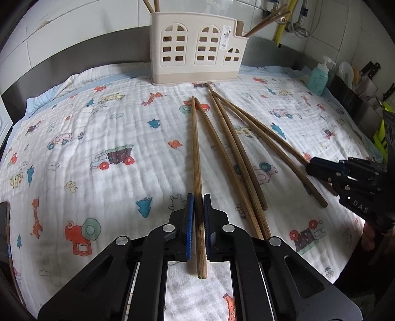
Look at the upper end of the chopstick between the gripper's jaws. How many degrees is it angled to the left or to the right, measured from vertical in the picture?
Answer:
3 degrees to the left
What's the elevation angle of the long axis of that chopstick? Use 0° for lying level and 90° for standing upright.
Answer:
1 degree
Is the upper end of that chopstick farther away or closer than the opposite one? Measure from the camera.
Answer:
Farther away
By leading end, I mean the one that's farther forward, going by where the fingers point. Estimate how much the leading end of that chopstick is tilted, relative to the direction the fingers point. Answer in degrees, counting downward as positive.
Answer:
-37
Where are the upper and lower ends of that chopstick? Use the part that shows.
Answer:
193,96 and 202,278
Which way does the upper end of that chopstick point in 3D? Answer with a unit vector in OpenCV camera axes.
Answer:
x=-0.04, y=-0.79, z=0.61
